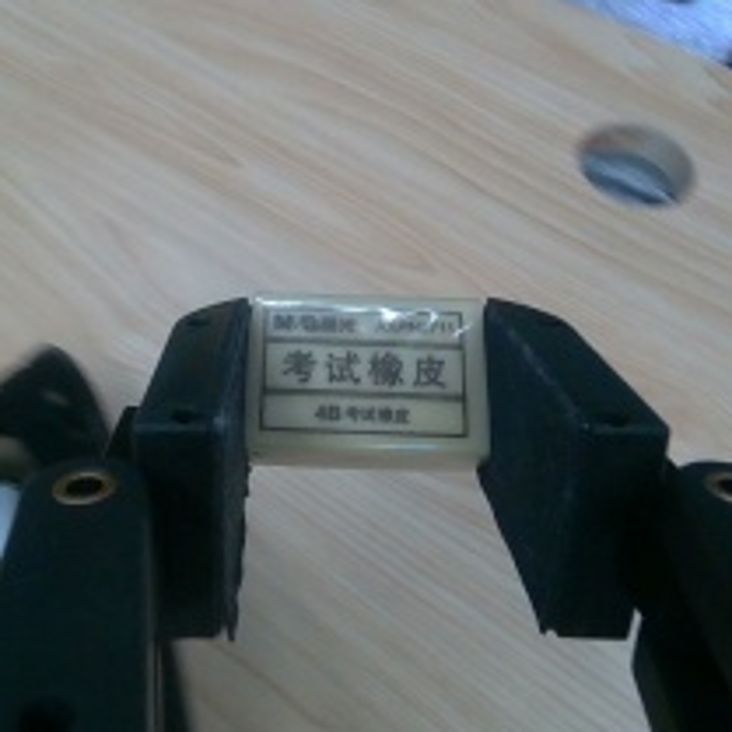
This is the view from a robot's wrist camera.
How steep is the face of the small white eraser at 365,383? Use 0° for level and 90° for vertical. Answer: 12 degrees
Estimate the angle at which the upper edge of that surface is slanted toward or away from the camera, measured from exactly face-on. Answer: Away by 15 degrees
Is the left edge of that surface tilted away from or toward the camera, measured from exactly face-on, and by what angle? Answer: Toward by 5 degrees
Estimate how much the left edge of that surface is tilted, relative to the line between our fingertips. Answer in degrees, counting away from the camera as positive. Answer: 1
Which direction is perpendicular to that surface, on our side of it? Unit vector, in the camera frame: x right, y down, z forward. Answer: x=0.08, y=-0.29, z=-0.95
